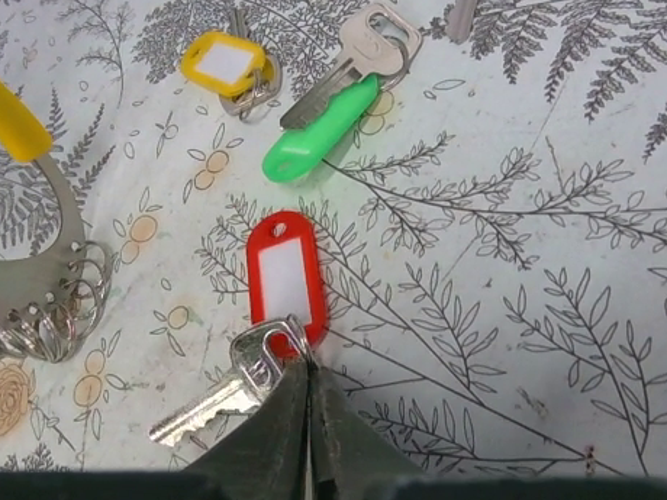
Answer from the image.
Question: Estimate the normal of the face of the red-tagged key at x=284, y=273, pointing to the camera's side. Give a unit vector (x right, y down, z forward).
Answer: [-0.37, -0.45, -0.81]

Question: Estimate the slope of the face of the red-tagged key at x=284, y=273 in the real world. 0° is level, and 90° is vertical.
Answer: 3 degrees

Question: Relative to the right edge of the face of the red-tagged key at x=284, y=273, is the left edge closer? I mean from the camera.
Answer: No

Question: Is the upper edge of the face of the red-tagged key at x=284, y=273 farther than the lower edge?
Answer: Yes

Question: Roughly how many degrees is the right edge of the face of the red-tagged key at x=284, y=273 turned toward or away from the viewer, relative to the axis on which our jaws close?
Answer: Toward the viewer by 23 degrees

